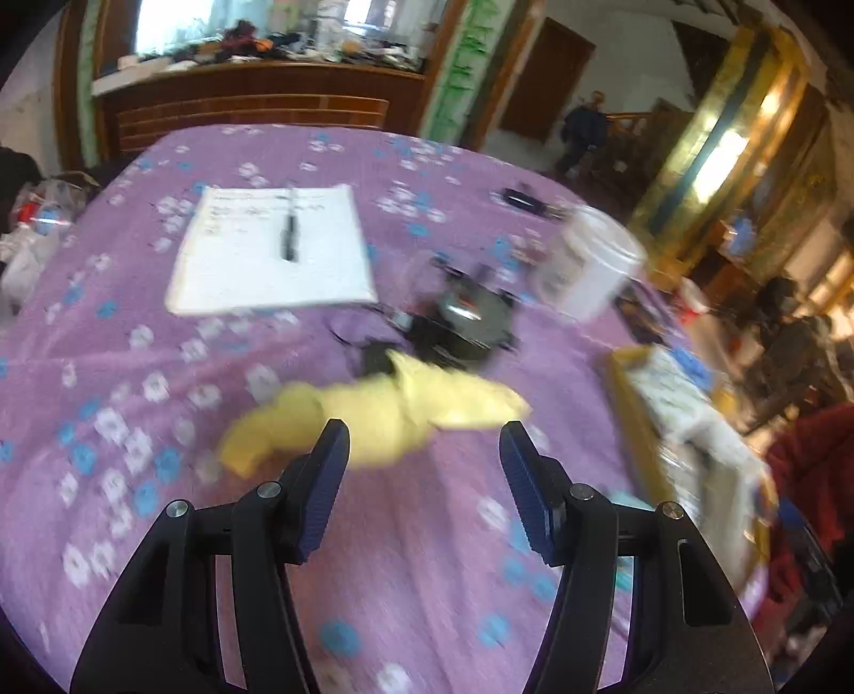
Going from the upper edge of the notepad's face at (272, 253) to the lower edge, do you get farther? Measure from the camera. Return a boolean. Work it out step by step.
Normal (right, down, forward): x=0.29, y=-0.57, z=-0.77
Result: false
